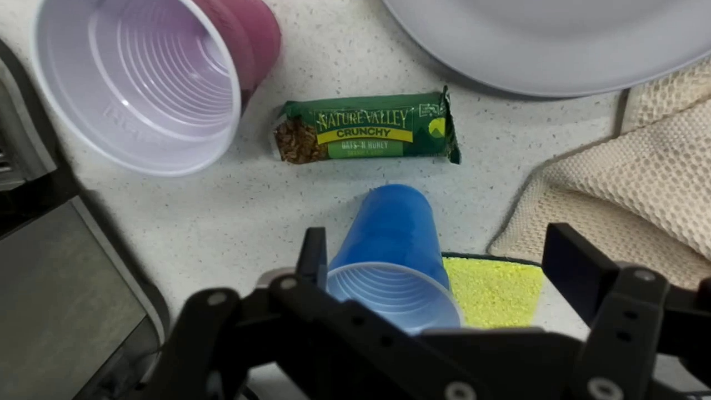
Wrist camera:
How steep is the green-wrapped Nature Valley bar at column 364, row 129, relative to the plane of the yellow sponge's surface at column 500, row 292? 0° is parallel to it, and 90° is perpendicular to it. 1°
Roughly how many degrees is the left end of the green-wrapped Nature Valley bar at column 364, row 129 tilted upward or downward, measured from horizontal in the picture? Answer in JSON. {"direction": "down", "degrees": 3}
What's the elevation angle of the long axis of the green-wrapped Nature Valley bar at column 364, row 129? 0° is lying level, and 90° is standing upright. 3°
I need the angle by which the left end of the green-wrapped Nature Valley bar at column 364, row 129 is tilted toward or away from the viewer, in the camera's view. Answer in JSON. {"direction": "away", "degrees": 6}
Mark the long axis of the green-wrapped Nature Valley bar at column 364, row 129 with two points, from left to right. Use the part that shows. column 269, row 134 and column 460, row 124
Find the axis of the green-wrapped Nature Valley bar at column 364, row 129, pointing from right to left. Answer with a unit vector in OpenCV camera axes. x=-0.99, y=0.03, z=0.12
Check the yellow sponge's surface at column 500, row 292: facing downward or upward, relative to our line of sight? down
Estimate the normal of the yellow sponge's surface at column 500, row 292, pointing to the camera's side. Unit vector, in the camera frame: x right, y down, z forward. x=-0.11, y=0.49, z=-0.86
